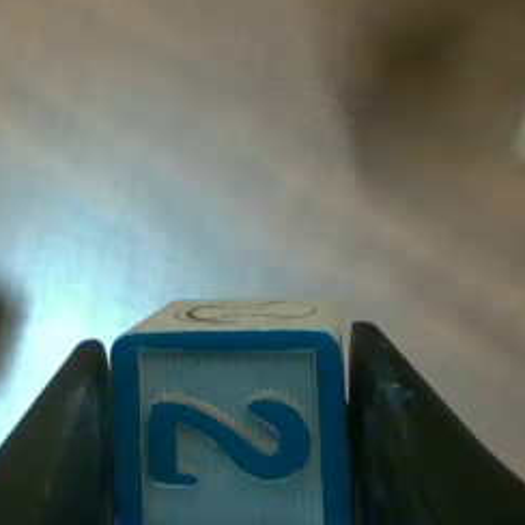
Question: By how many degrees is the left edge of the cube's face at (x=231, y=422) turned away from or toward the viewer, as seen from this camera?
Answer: away from the viewer by 6°

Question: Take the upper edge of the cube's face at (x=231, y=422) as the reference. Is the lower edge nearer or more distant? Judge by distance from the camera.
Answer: more distant

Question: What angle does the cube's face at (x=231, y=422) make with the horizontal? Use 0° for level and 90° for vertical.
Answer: 11°

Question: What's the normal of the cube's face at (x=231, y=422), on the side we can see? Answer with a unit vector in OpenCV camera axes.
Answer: x=-0.06, y=0.09, z=-0.99

